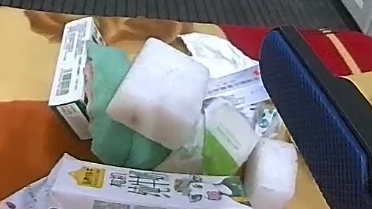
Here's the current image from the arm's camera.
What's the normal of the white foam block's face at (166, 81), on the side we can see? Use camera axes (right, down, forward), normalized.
[0.50, -0.67, -0.55]
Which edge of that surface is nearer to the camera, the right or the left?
left
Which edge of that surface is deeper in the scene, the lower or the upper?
upper
